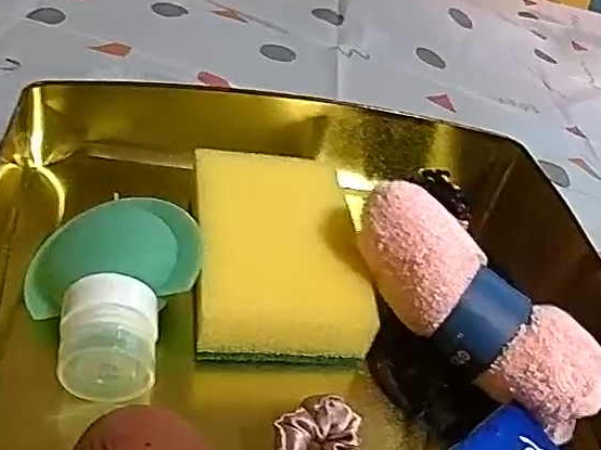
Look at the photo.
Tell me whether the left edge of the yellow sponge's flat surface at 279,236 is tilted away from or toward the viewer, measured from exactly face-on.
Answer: Toward
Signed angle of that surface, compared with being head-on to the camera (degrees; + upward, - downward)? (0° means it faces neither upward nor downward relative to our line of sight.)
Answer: 47
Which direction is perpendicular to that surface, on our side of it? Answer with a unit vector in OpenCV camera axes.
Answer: (0.25, -0.72, -0.65)
